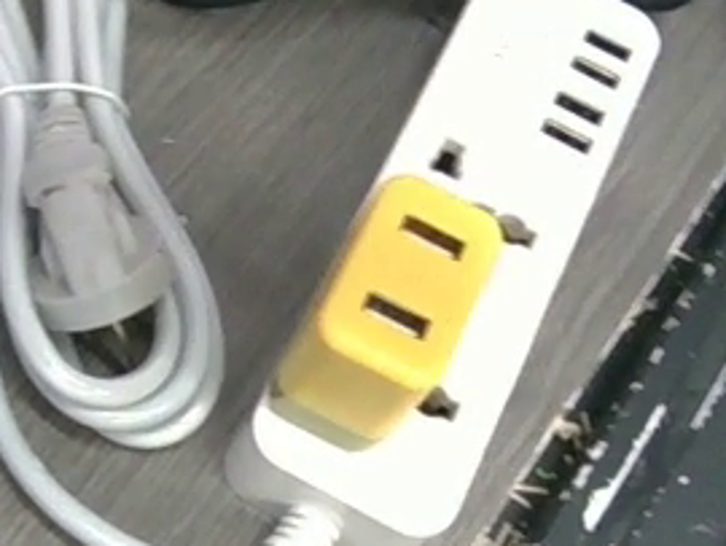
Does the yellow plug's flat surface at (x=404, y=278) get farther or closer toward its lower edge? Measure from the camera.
closer
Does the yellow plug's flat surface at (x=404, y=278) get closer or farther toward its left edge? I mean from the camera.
closer
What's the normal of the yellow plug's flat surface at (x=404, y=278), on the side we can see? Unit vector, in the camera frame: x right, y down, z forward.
x=0.29, y=-0.39, z=-0.88
